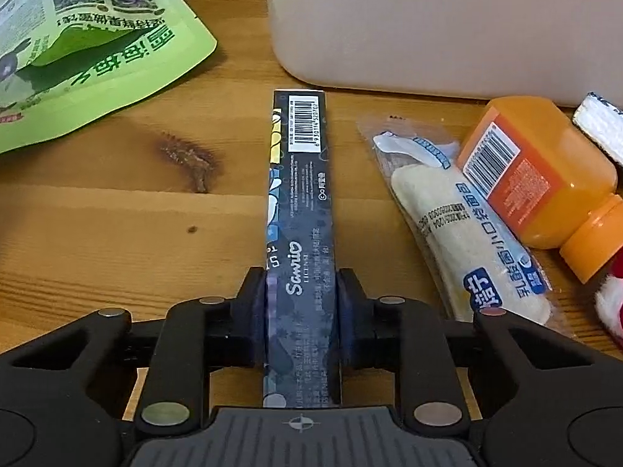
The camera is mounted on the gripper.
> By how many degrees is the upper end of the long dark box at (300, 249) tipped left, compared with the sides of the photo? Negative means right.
1
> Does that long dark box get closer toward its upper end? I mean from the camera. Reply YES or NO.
NO
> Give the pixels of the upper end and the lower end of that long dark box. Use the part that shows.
(296, 89) and (303, 408)
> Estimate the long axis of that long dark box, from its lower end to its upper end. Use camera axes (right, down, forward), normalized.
x=-0.03, y=-0.83, z=0.55
